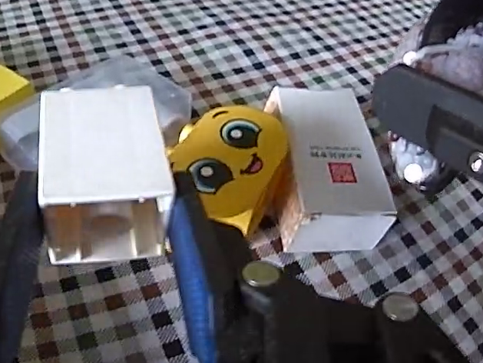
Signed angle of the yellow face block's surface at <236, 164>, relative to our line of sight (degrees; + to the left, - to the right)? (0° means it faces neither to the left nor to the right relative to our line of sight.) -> -11
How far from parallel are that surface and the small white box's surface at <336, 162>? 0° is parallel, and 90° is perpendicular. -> 1 deg
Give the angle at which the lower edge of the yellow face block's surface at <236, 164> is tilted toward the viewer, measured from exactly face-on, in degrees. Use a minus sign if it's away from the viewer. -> 43
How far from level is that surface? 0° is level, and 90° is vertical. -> 0 deg
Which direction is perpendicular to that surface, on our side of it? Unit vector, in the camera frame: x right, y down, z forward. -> [0.15, -0.64, -0.75]
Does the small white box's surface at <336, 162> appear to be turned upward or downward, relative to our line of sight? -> Up
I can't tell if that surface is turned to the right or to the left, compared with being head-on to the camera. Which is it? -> Right
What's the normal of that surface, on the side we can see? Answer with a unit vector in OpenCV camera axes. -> [0.14, -0.65, -0.74]
